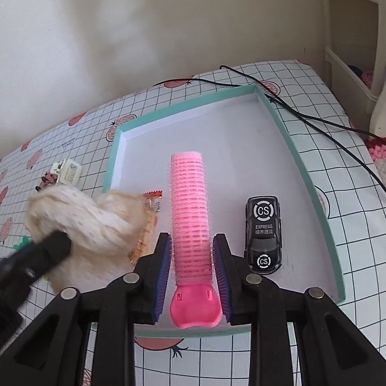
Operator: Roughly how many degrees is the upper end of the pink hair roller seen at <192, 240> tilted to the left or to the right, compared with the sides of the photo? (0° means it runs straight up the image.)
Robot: 5° to the left.
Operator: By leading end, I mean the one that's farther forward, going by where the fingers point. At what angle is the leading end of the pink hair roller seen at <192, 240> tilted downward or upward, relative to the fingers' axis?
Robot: 54° upward.
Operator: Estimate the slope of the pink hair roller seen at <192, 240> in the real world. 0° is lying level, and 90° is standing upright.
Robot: 13°.
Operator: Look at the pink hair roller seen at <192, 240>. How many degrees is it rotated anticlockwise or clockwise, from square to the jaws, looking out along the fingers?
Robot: 6° anticlockwise.
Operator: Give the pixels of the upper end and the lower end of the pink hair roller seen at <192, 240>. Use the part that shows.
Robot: <185, 152> and <199, 328>
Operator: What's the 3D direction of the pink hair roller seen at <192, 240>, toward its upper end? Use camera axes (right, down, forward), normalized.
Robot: (-0.08, -0.94, 0.32)
